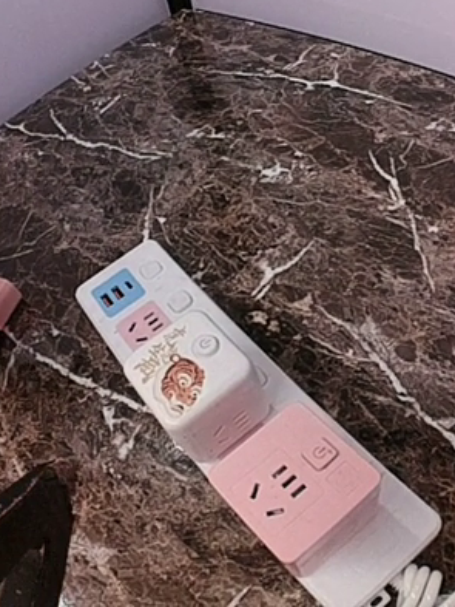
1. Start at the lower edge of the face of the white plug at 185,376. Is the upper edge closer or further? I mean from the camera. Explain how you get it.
Normal (right, down, forward): [-0.22, -0.57, -0.79]
Result: Further
